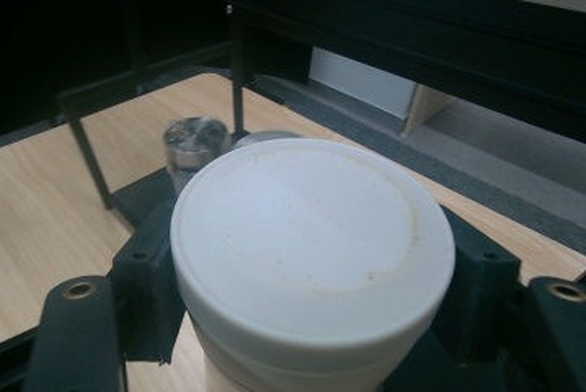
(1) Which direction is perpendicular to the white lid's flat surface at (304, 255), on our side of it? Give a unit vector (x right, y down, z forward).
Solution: x=0.06, y=-0.74, z=-0.66
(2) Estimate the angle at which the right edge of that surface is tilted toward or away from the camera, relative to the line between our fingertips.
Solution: 0°
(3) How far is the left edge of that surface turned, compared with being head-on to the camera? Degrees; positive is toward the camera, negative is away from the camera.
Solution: 6
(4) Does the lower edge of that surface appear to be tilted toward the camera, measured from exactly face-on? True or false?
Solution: true
